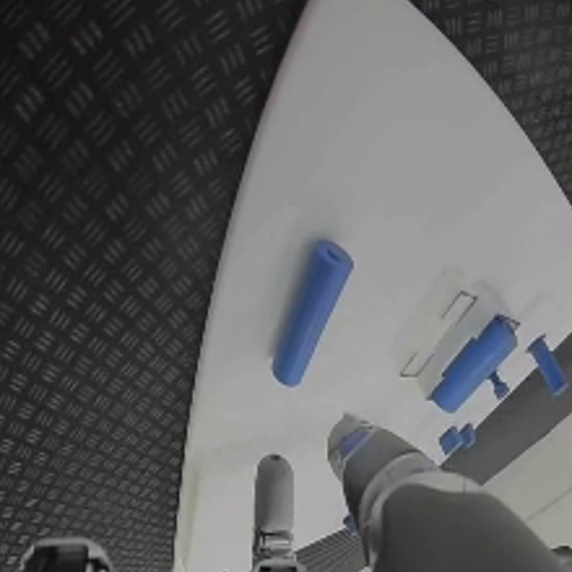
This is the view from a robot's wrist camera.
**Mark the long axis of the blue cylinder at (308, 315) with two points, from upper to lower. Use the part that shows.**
(337, 247) and (282, 383)

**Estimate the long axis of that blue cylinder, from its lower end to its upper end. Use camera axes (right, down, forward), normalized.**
x=0.33, y=-0.80, z=-0.50

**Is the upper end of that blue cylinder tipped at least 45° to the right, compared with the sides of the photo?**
No.

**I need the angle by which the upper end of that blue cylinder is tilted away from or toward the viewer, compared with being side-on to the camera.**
33° toward the viewer.

